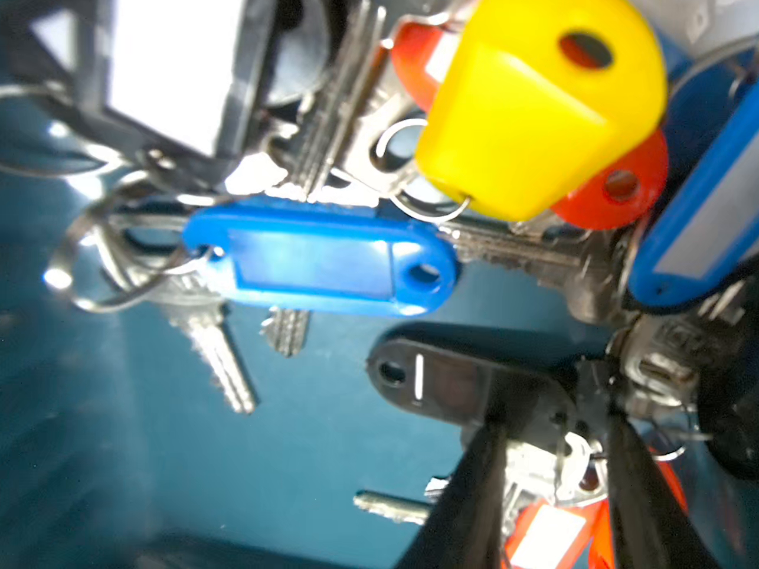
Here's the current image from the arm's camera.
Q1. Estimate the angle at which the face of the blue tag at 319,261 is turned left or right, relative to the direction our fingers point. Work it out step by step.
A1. Normal (right, down, forward): x=-0.30, y=0.61, z=-0.73
Fingers: x=0.36, y=-0.57, z=0.74
Result: right by 3°

